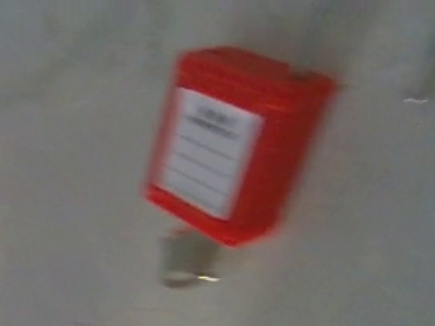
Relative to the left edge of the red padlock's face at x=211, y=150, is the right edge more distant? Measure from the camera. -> nope
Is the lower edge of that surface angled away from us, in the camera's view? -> yep
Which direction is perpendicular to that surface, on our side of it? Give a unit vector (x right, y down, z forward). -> (-0.64, 0.14, -0.76)
